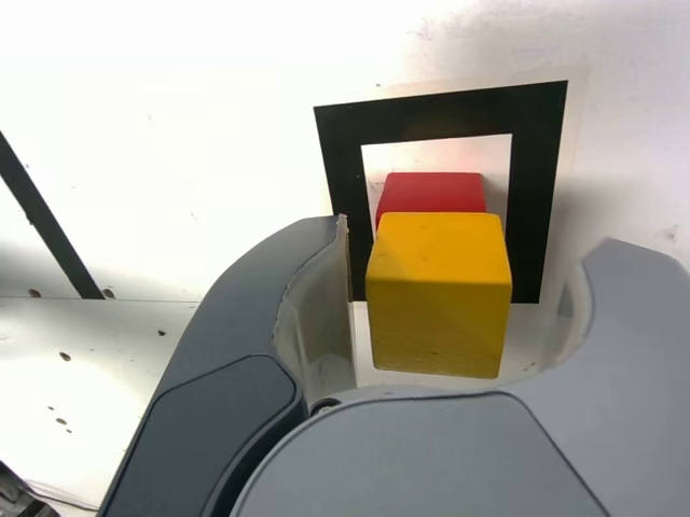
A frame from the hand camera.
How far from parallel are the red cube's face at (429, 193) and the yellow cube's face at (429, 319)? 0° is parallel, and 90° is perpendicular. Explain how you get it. Normal (right, down, forward): x=-0.09, y=-0.82, z=-0.56
Other normal: x=-0.20, y=0.49, z=-0.85
Result: 84°
